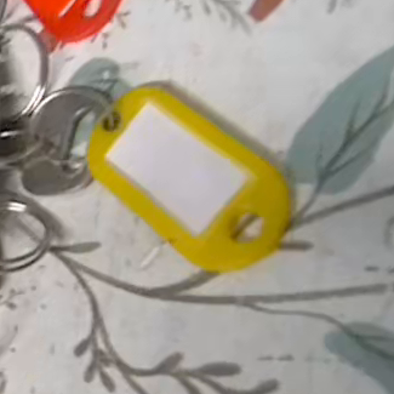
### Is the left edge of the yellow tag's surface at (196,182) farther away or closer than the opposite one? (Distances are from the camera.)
Farther away

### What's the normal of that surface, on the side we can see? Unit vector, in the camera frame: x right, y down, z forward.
x=-0.45, y=-0.28, z=-0.85

